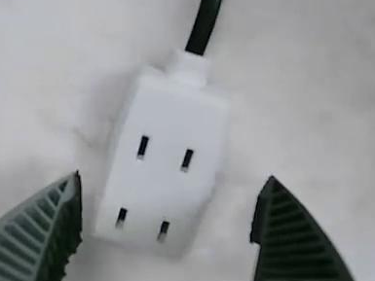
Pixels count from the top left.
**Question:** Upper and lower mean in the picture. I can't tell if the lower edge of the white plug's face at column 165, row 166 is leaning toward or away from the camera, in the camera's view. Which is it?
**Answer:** away

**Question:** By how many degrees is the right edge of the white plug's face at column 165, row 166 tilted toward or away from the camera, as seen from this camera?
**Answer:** 2 degrees away

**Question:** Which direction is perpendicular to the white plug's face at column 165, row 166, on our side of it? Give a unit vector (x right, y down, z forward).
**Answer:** x=0.09, y=0.37, z=-0.92

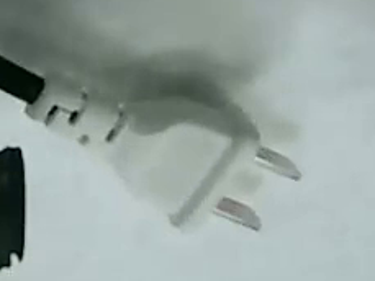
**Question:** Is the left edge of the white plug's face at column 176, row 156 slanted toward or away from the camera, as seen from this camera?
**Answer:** toward

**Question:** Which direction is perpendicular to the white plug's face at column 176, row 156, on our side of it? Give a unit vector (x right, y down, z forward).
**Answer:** x=0.27, y=0.54, z=-0.80

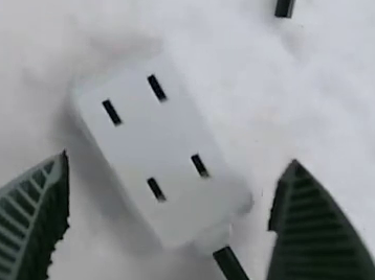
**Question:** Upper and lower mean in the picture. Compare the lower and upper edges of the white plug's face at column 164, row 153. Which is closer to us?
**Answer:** upper

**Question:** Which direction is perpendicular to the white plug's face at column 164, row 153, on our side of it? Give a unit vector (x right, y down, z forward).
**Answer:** x=0.21, y=0.33, z=-0.92

